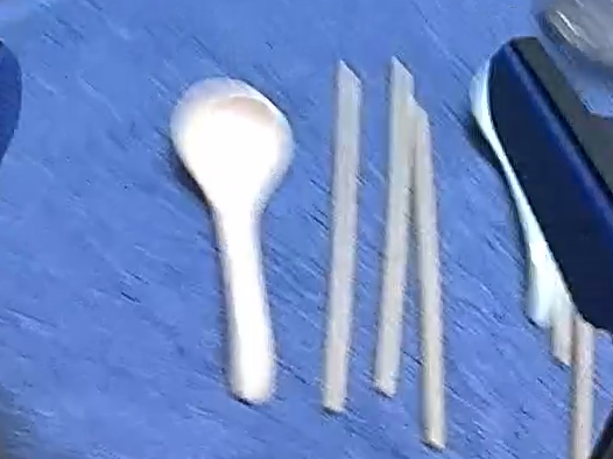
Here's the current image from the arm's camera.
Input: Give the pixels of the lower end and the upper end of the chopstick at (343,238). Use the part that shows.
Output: (332,411) and (349,62)
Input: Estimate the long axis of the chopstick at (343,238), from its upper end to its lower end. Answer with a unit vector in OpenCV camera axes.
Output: [-0.06, 0.88, -0.47]
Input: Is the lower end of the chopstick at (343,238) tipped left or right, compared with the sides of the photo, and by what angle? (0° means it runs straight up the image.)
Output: 3° left.
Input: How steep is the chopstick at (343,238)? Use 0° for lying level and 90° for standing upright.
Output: 1°.
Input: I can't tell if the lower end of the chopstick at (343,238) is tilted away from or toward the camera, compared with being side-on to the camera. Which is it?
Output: Toward the camera.
